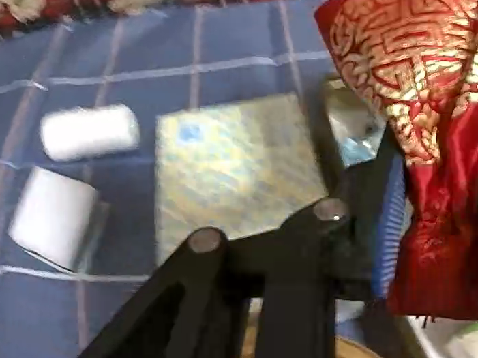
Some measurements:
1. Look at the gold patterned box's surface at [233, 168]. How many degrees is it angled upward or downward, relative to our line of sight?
37° up
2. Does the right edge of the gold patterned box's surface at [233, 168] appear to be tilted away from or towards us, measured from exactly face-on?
towards
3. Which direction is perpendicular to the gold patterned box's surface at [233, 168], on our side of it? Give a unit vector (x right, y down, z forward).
x=-0.21, y=-0.56, z=-0.80
